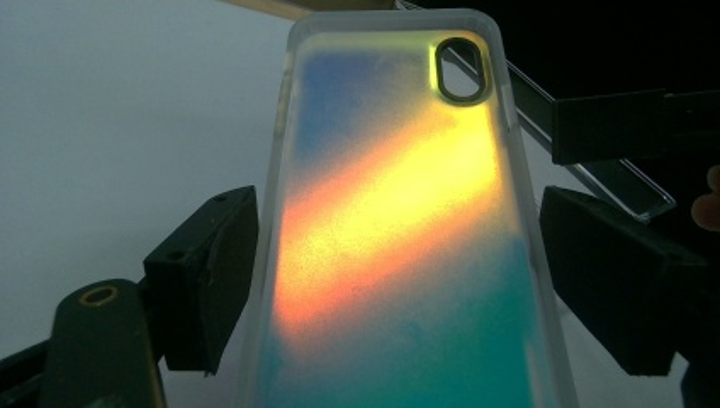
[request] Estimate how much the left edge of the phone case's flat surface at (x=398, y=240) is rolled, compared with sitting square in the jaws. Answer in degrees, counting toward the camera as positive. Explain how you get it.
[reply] Normal (right, down, forward): [-0.04, -0.46, -0.89]
Line between the fingertips: [1.00, 0.00, 0.00]
Result: -2
